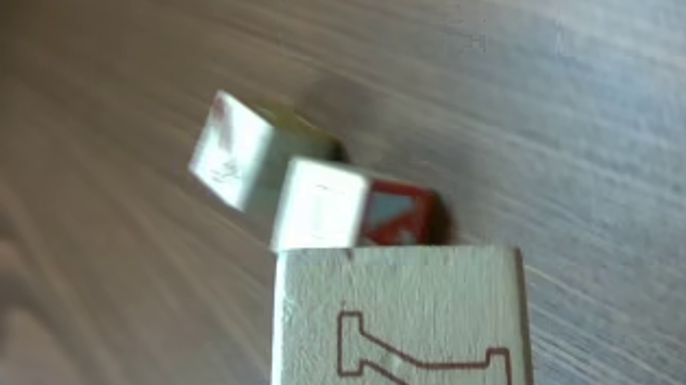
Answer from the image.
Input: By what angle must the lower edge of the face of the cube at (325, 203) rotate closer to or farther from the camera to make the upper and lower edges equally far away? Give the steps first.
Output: Normal (right, down, forward): (-0.70, -0.10, -0.71)
Result: Turn it 7 degrees farther from the camera
